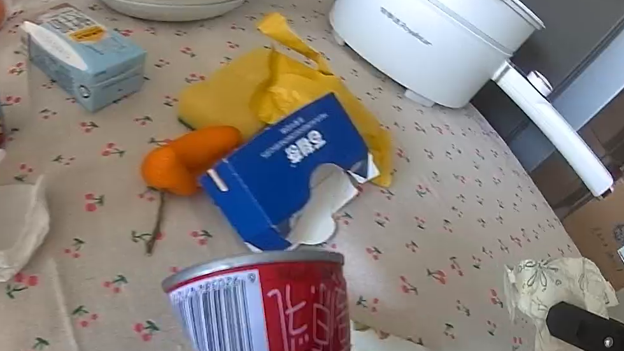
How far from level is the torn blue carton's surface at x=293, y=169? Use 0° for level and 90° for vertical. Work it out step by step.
Normal (right, down, forward): (0.52, -0.16, -0.84)
Up: (0.42, -0.62, -0.66)
Result: 29 degrees

